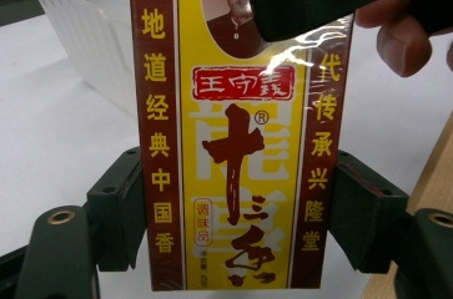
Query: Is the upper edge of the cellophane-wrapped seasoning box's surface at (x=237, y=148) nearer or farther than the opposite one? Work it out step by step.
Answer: Normal (right, down, forward): x=0.08, y=0.24, z=-0.97
Result: nearer
